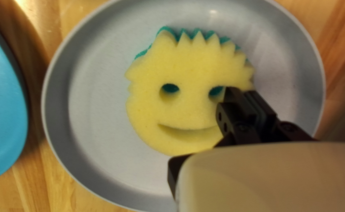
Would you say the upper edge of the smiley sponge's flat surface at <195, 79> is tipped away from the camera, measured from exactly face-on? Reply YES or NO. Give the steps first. Normal (right, down, forward): (0.05, 0.43, -0.90)
Result: NO
